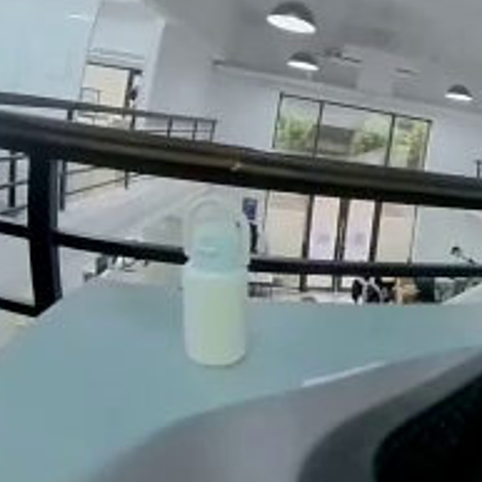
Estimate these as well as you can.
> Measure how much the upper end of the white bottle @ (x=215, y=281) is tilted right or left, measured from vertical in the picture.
2° left.
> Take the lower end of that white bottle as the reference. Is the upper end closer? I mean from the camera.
Yep.
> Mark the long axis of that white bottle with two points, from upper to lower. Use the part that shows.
(x=215, y=198) and (x=221, y=366)
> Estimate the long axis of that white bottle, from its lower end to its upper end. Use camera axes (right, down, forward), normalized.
[0.01, -0.98, -0.19]
